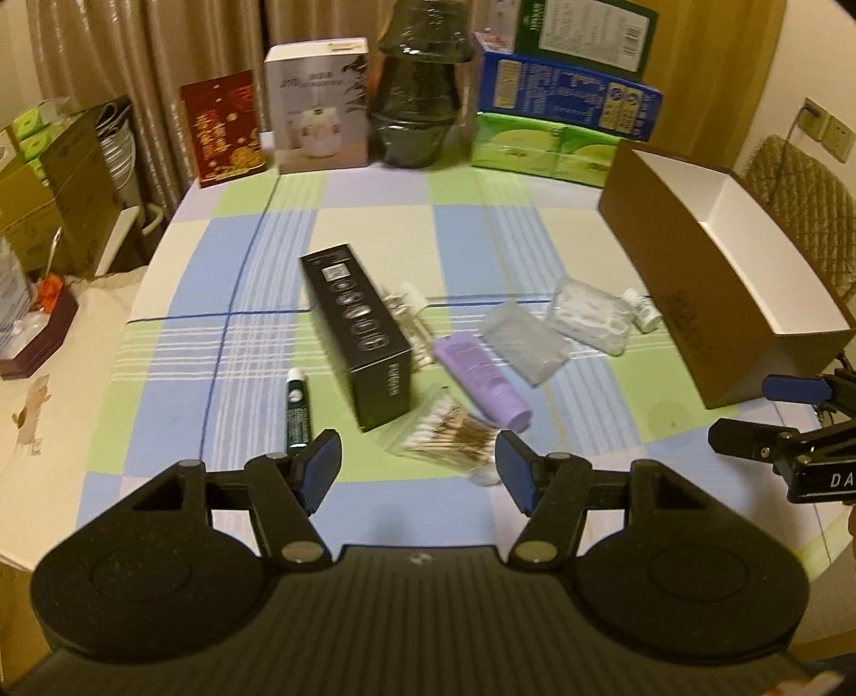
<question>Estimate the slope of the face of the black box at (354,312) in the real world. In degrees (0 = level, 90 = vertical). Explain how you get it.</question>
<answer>Normal (right, down, forward): x=0.07, y=-0.62, z=-0.78
Up: x=0.08, y=-0.59, z=-0.80
Result: 2 deg.</answer>
